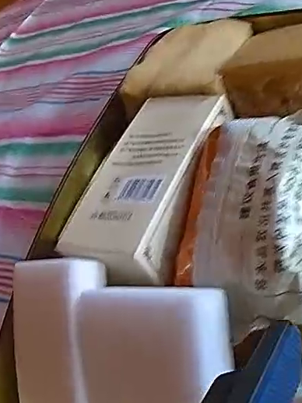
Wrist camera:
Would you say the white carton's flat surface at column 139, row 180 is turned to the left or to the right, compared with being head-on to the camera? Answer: To the left.
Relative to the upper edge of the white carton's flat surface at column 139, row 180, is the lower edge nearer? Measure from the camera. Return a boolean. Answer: True
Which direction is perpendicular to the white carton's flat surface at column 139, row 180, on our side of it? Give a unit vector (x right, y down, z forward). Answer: x=-0.47, y=-0.63, z=-0.62
